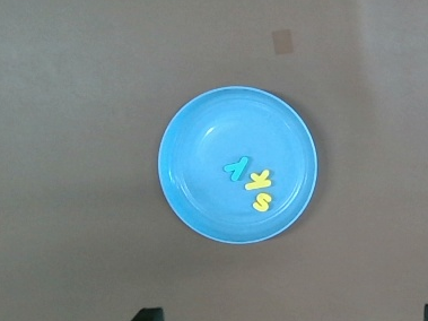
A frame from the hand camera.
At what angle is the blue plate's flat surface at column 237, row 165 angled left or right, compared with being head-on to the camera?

left by 9 degrees

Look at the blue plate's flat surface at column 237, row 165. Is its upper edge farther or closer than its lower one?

closer

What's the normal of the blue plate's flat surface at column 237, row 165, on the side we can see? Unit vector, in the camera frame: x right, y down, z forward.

x=-0.21, y=0.13, z=-0.97

